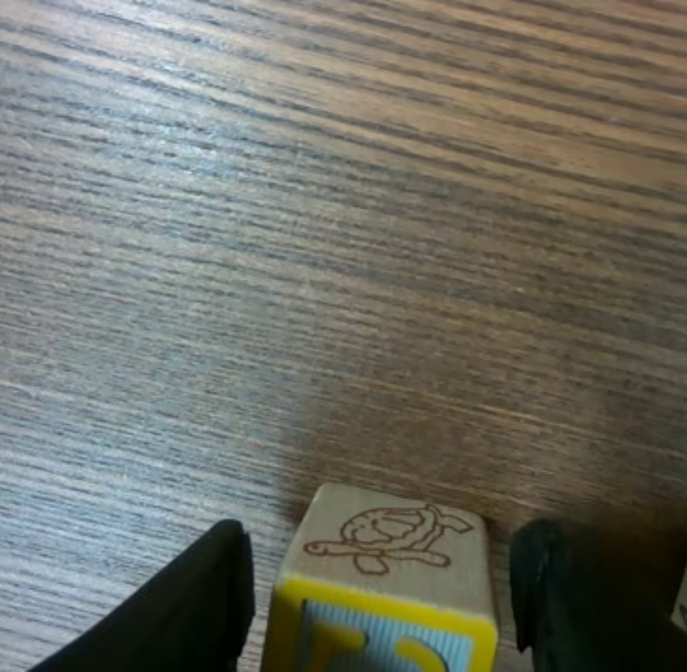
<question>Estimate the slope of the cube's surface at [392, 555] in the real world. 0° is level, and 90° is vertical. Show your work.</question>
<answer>Normal (right, down, forward): [0.17, -0.96, -0.23]
Up: [-0.17, 0.15, -0.97]
Result: 87 degrees</answer>
